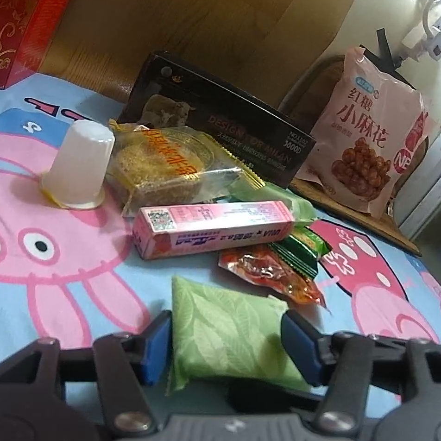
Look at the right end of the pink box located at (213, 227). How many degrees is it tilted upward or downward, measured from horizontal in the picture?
up by 6 deg

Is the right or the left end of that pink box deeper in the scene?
right

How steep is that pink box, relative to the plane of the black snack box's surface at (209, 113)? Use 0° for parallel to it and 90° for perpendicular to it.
29 deg

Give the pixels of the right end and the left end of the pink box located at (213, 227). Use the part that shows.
(293, 219) and (133, 235)

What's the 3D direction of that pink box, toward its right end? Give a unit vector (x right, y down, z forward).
[0.80, -0.07, 0.59]

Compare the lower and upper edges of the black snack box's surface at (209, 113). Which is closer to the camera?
upper

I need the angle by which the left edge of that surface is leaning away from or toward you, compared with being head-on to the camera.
toward by 3 deg

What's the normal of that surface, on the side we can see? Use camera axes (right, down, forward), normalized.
[0.08, 0.49, -0.87]

